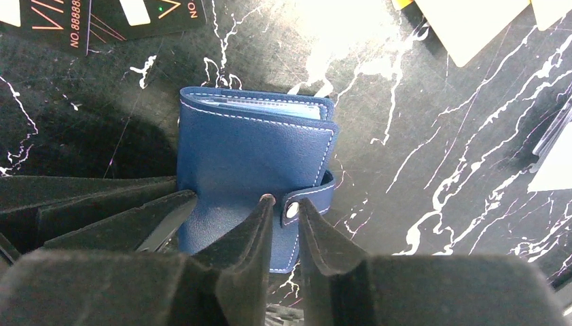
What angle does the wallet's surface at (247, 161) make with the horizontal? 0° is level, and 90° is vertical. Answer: 8 deg
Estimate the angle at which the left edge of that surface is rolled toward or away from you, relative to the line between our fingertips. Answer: toward by 3 deg
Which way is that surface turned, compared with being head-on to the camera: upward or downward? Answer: down
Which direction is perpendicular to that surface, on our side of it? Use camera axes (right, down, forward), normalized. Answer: [0.06, 0.54, -0.84]
